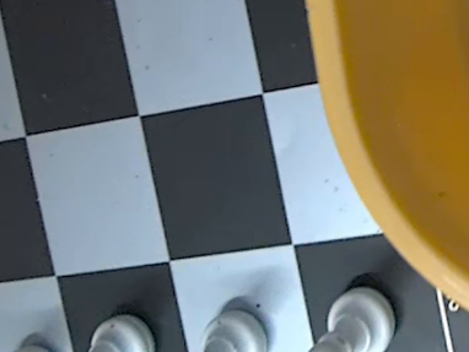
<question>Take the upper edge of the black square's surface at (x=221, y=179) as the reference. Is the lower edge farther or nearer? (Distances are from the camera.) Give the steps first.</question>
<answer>Normal (right, down, forward): x=-0.56, y=0.25, z=-0.79
Result: farther</answer>
